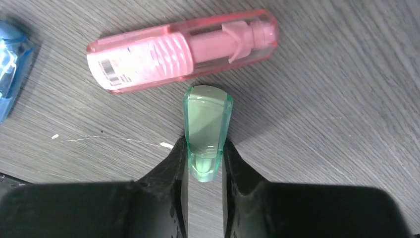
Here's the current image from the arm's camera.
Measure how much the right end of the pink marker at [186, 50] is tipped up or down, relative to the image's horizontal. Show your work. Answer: Ends: right [278, 30]; left [91, 71]
Result: up by 12°
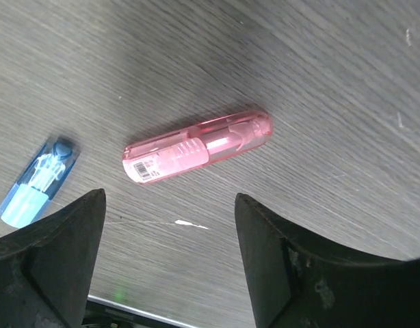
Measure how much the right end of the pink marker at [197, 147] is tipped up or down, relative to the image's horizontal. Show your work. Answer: Ends: right [272, 122]; left [125, 171]
Result: up by 19°
